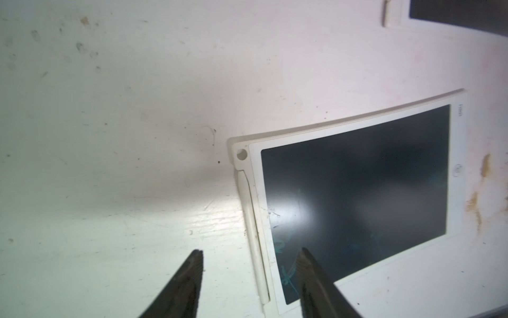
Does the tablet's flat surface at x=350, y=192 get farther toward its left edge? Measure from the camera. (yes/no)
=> No
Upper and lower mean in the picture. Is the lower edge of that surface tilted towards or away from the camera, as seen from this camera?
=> Away
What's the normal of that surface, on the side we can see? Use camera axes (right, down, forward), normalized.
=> x=0.24, y=0.17, z=-0.96
